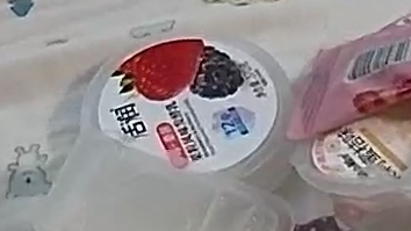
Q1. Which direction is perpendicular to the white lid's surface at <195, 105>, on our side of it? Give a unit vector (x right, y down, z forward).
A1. (-0.05, -0.63, -0.77)

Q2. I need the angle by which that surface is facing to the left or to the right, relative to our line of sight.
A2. left by 4 degrees

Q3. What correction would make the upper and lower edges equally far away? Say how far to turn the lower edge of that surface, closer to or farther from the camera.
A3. turn it farther from the camera by 40 degrees

